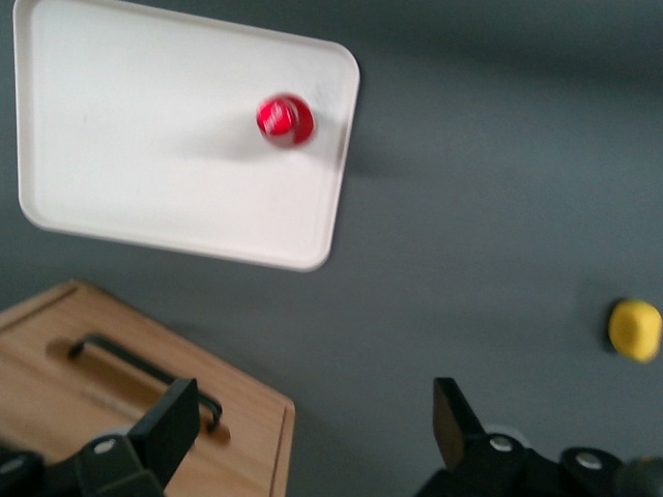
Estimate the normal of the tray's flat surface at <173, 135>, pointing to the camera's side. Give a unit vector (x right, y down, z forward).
x=0.01, y=0.25, z=-0.97

